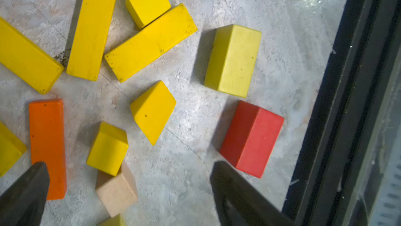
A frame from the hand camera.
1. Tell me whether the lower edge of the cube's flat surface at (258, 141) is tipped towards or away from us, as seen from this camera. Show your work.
Normal (right, down, forward): (0.39, 0.26, -0.88)
Result: Away
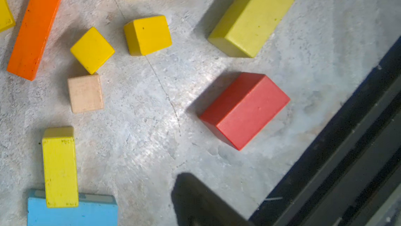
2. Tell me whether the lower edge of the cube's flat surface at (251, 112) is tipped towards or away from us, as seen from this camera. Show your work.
Normal (right, down, forward): (0.43, 0.19, -0.88)
Result: Away
